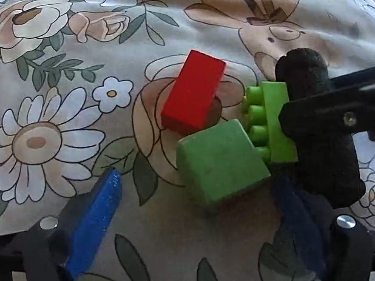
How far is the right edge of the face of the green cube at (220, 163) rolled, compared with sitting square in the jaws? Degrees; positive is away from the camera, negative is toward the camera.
3
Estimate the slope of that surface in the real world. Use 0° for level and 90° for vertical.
1°
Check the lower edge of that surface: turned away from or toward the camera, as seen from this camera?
Toward the camera
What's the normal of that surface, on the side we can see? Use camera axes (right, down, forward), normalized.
(0.03, -0.41, -0.91)
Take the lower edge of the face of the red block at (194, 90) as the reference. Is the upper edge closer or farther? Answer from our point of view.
Farther
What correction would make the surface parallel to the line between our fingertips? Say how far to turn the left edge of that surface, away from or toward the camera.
Turn it away from the camera by 4°
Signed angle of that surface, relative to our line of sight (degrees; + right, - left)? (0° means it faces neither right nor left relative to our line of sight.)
4
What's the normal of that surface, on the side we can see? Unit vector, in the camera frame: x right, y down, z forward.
(0.03, -0.28, -0.96)
